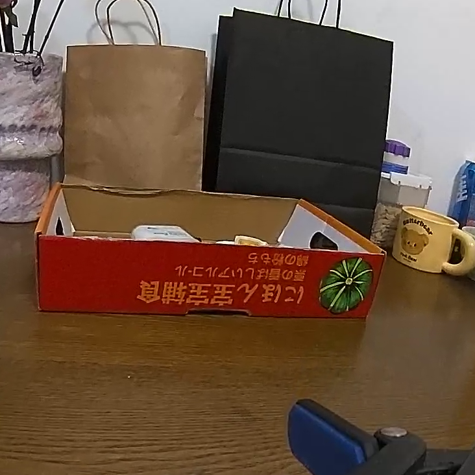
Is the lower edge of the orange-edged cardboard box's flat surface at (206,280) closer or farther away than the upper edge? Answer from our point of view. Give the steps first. Normal (right, down, forward): [0.27, 0.36, -0.89]
Result: Farther away.
